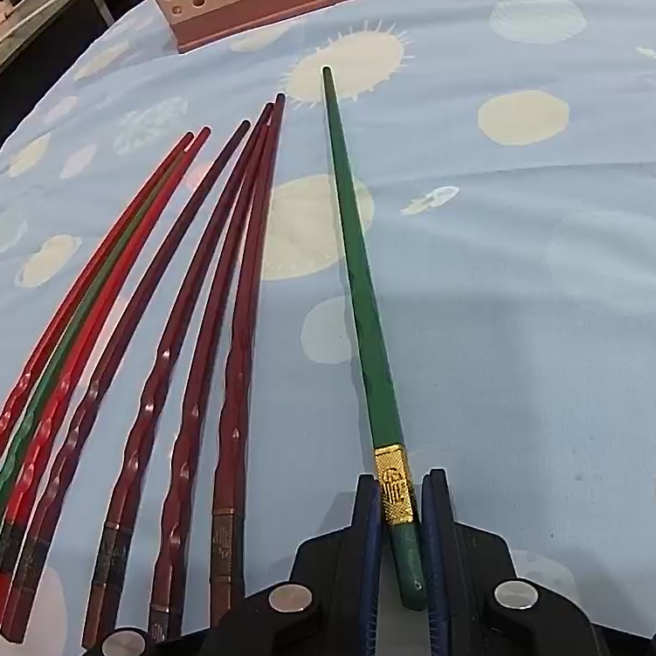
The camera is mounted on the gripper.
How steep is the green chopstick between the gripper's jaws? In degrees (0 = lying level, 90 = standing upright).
1°.
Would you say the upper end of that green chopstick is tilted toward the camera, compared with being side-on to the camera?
No.
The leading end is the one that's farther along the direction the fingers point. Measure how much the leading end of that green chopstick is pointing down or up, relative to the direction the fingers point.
42° up.
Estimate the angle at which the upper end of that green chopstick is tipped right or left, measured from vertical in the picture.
10° left.
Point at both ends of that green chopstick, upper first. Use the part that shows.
(326,66) and (418,609)
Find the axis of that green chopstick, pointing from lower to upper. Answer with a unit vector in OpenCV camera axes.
[-0.09, -0.79, 0.61]
